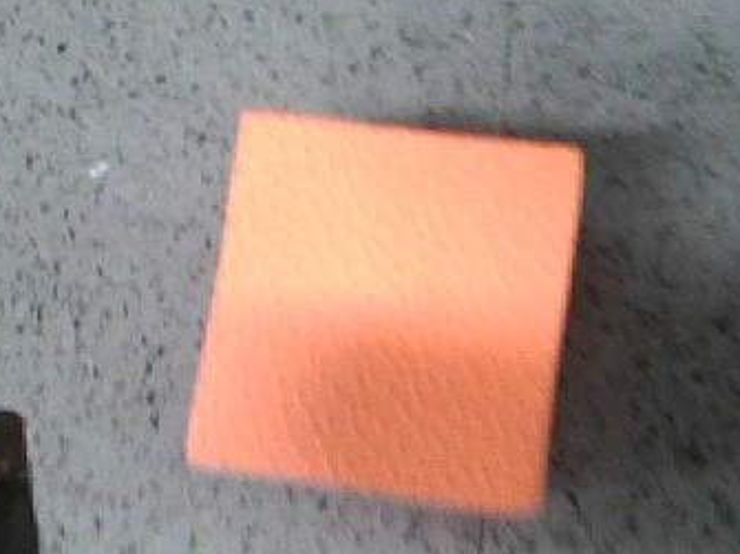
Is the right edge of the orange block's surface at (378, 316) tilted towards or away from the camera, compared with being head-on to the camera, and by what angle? towards the camera by 7 deg
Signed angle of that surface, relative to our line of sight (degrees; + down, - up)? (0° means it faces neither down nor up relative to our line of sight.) -8
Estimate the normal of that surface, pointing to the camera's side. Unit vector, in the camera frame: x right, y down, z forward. (-0.12, -0.17, -0.98)
